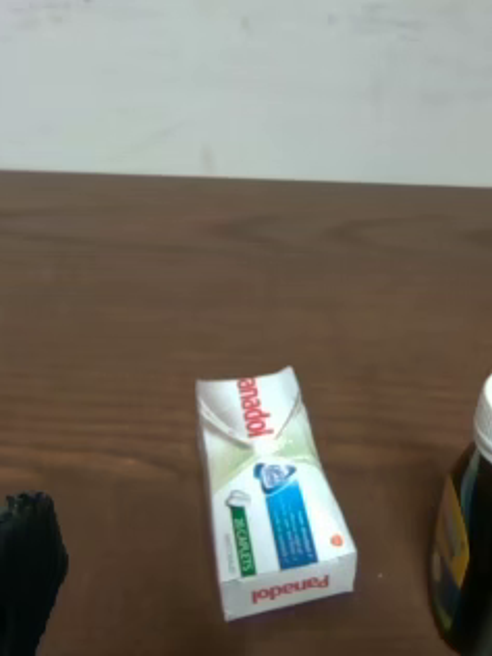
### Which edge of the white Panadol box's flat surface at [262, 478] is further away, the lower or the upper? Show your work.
Normal (right, down, forward): x=-0.13, y=-0.81, z=-0.57
Result: upper

